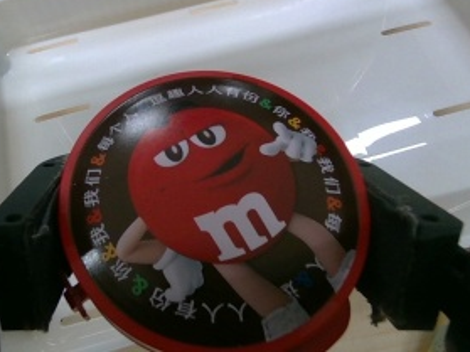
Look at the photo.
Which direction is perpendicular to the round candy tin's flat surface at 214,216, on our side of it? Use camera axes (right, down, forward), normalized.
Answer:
(0.15, -0.42, -0.89)
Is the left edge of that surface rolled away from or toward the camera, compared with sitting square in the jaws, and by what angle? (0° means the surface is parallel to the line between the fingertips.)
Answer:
0°
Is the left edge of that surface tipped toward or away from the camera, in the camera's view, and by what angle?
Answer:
6° toward
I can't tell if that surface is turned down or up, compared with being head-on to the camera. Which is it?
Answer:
up
